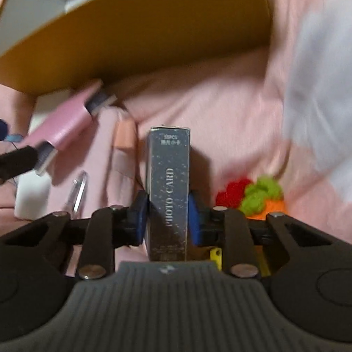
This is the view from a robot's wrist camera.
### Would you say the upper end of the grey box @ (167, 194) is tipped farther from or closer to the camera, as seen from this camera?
Closer.

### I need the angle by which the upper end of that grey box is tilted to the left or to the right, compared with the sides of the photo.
Right by 2 degrees.

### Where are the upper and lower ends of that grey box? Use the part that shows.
(169, 127) and (165, 261)

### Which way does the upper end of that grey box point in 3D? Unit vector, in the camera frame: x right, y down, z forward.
[0.03, -0.99, -0.11]

